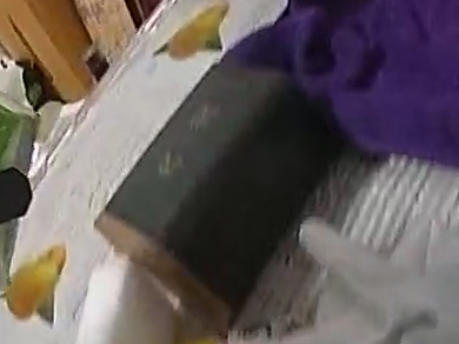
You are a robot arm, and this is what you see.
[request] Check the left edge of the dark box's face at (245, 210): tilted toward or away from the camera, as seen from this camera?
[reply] Toward the camera.
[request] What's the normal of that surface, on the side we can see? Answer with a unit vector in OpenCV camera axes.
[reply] (0.57, 0.16, -0.81)
